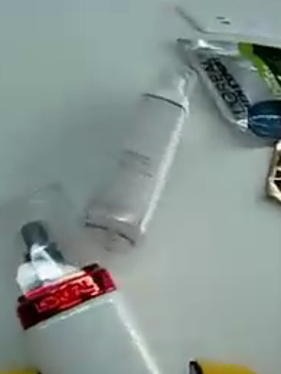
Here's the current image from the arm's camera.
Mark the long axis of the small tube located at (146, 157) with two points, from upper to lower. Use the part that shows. (183, 65) and (109, 250)
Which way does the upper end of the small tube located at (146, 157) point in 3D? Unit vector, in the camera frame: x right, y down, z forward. (0.32, -0.81, 0.49)
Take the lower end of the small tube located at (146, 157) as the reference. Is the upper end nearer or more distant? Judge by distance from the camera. More distant
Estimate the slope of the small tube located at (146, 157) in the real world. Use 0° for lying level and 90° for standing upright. 3°
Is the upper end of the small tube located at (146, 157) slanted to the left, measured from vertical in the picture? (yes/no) No
